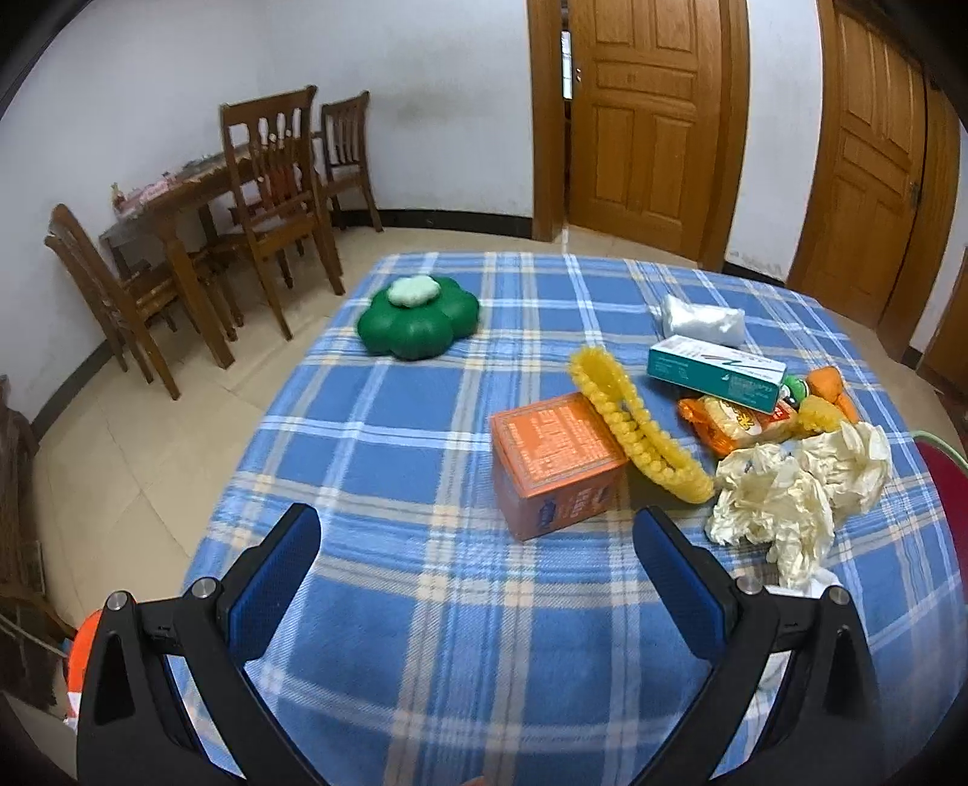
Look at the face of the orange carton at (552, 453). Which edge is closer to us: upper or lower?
lower
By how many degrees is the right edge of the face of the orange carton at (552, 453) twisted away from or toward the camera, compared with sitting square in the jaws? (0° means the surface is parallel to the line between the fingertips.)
4° toward
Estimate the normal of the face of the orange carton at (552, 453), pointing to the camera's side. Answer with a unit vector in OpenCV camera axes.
[-0.05, -0.70, -0.72]
